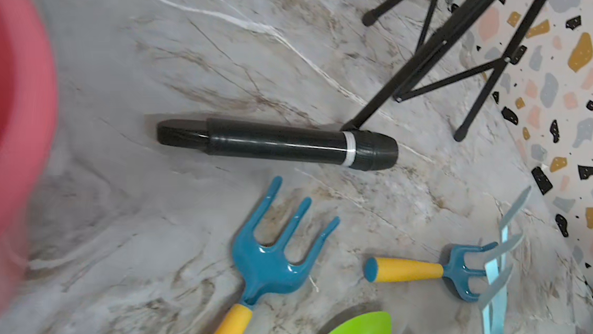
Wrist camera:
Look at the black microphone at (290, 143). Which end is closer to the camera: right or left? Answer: Left.
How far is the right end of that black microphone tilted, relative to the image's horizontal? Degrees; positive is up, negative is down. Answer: -6
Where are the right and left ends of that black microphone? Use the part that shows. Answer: (397, 154) and (156, 130)
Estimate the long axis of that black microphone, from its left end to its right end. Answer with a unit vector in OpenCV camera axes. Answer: x=0.96, y=0.05, z=0.26
